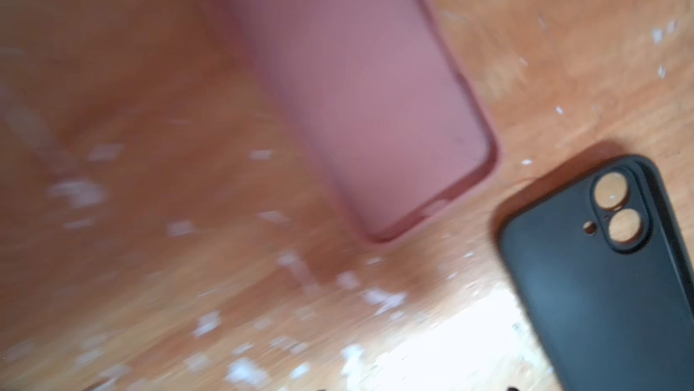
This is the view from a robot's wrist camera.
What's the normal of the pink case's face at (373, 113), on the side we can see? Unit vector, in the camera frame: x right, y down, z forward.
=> (-0.21, 0.02, -0.98)
